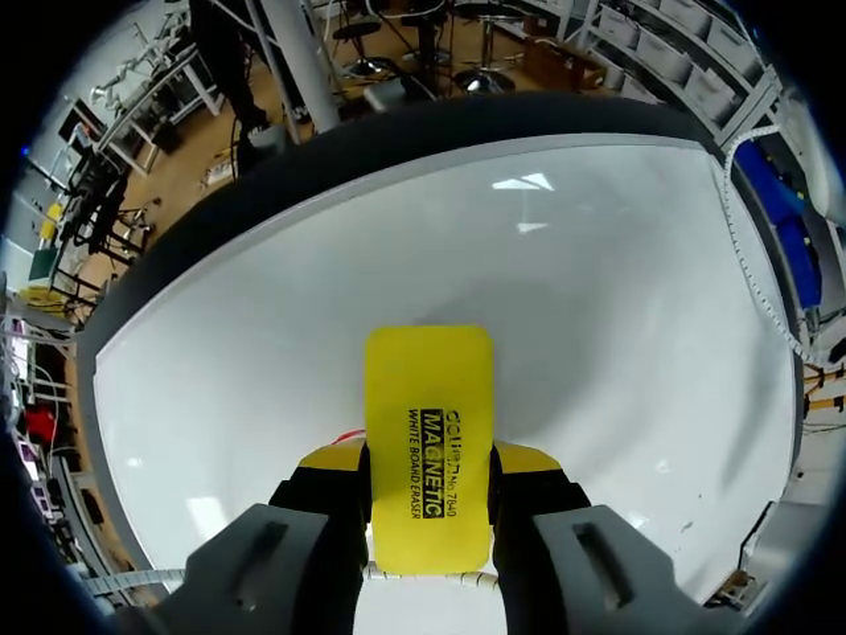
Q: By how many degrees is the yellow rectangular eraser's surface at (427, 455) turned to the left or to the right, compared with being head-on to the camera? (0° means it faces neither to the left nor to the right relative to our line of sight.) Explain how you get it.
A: Normal (right, down, forward): [-0.02, -0.24, -0.97]
Result: 0°
